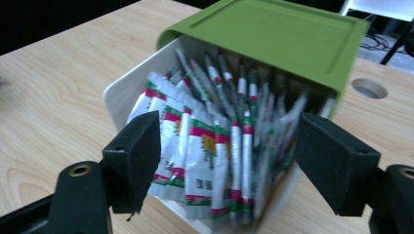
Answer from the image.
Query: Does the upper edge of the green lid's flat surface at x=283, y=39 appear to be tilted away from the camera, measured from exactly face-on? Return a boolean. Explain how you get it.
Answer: Normal (right, down, forward): [0.02, -0.70, -0.72]
Result: true
